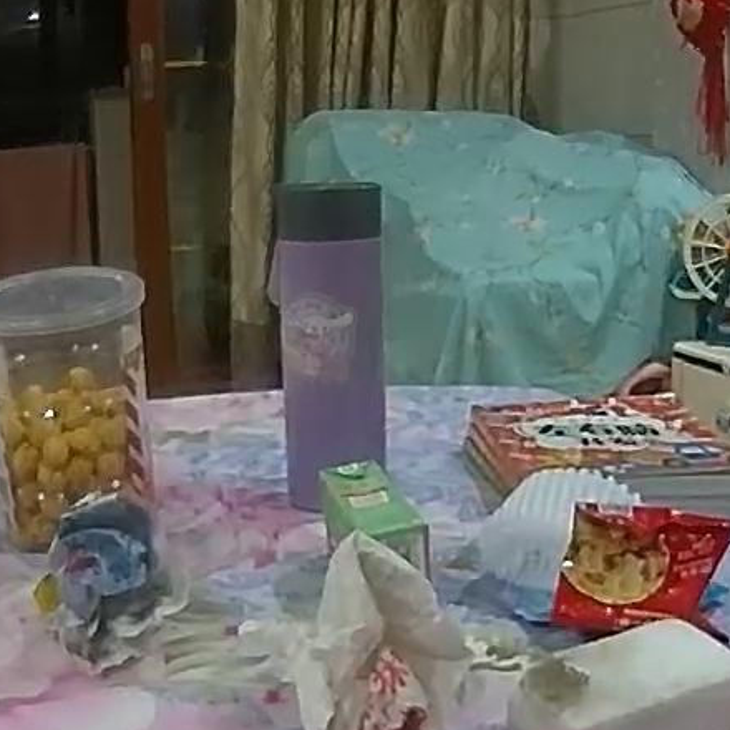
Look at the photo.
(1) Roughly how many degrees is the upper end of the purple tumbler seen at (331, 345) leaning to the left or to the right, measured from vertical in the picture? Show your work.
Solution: Ends: upper (331, 183); lower (332, 508)
Result: 0 degrees
